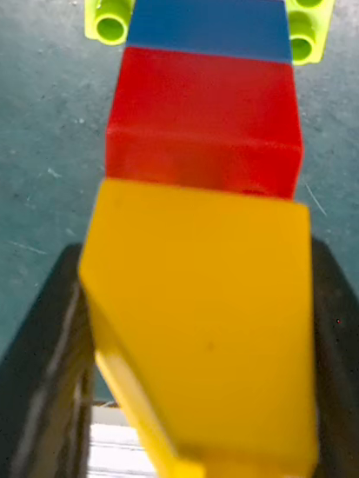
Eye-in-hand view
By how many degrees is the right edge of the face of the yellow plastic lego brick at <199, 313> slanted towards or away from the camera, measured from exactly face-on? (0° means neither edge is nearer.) 0 degrees
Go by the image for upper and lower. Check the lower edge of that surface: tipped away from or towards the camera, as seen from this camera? towards
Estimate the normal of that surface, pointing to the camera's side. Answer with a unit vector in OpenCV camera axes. (-0.03, -0.37, -0.93)
